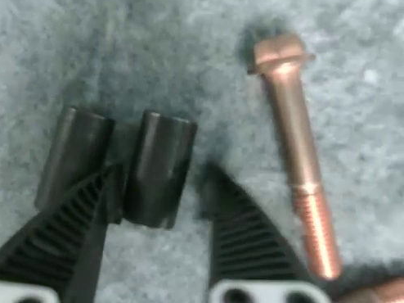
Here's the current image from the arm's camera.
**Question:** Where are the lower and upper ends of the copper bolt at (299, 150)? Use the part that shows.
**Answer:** (328, 279) and (274, 36)

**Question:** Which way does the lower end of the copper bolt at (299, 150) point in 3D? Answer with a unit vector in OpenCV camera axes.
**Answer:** (0.21, 0.96, 0.17)

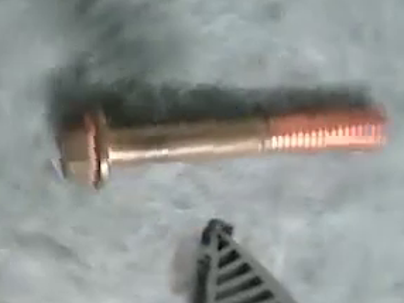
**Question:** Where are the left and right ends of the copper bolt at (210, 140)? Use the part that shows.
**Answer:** (59, 152) and (385, 126)

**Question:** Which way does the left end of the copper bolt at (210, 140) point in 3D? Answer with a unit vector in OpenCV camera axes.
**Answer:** (-0.94, 0.08, -0.34)

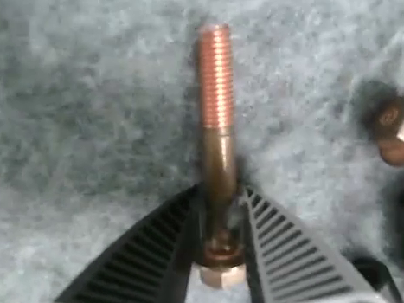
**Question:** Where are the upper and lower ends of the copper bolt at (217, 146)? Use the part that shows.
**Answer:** (213, 25) and (222, 269)

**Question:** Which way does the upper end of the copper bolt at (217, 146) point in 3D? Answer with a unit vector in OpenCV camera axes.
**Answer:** (-0.05, -0.94, -0.33)

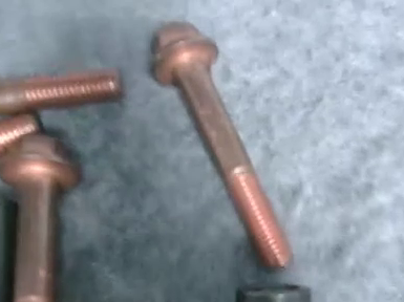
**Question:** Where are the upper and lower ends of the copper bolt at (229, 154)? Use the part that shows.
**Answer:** (168, 24) and (282, 267)

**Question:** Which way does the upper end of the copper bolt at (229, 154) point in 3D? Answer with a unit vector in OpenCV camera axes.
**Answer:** (-0.39, -0.86, 0.32)

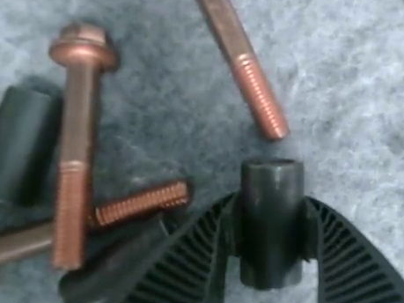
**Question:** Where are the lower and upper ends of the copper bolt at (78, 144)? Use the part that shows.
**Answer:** (69, 268) and (86, 24)

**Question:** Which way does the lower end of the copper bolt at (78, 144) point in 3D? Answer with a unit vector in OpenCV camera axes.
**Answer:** (0.03, 0.96, -0.28)

